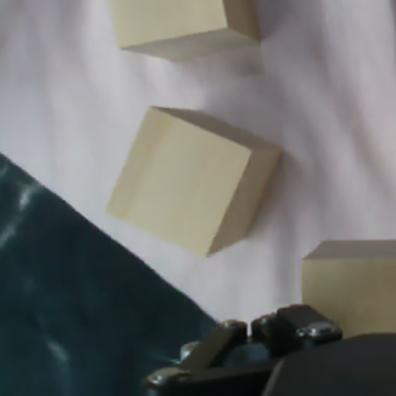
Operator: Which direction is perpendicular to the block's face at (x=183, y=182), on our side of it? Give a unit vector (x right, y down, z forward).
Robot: (-0.36, 0.10, -0.93)
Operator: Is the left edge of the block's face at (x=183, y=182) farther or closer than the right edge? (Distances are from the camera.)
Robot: Farther
